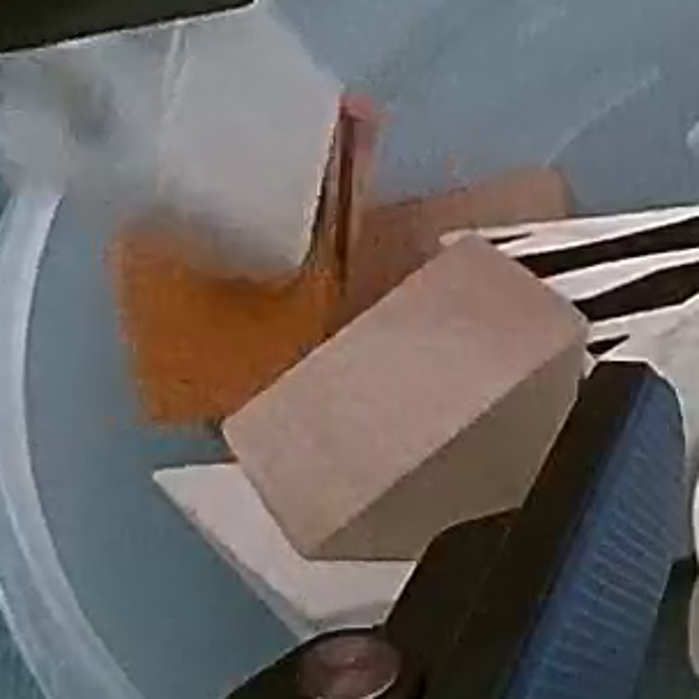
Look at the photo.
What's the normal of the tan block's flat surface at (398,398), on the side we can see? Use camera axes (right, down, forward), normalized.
x=-0.43, y=-0.52, z=-0.73
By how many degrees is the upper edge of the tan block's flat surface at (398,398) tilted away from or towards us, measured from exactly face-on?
Away by 33°.
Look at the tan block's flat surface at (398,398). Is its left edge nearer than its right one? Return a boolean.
False
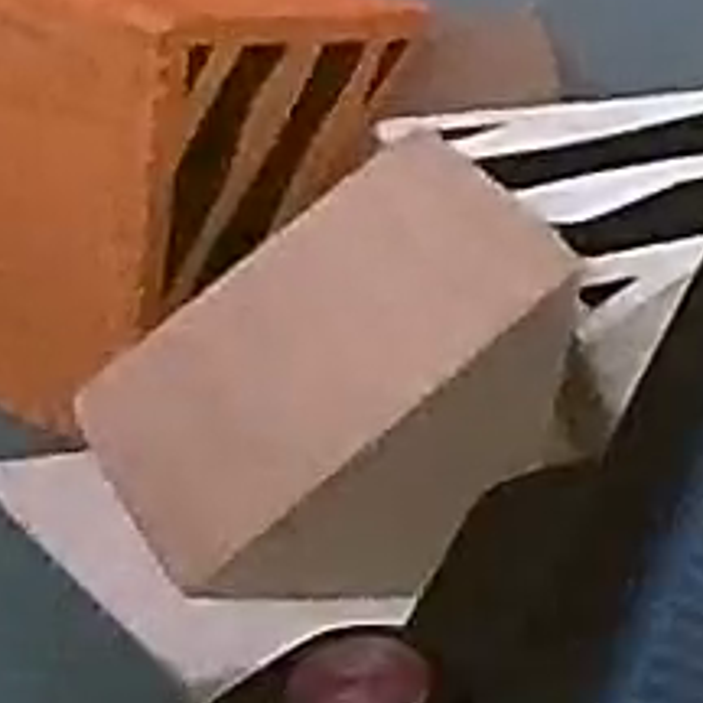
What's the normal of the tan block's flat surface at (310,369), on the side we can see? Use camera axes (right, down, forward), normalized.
x=-0.38, y=-0.57, z=-0.73
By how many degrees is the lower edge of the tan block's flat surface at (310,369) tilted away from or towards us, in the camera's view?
Towards by 38°.
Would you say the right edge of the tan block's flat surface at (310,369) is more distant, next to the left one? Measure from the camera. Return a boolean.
False
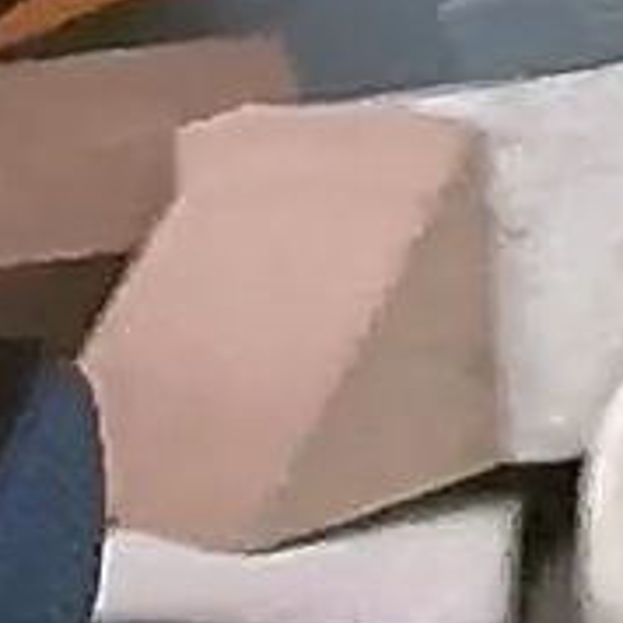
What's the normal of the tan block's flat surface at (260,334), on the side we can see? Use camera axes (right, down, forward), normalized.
x=-0.48, y=-0.58, z=-0.66
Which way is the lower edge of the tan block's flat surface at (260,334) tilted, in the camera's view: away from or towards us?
Towards.
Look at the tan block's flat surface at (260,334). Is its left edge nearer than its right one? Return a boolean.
False
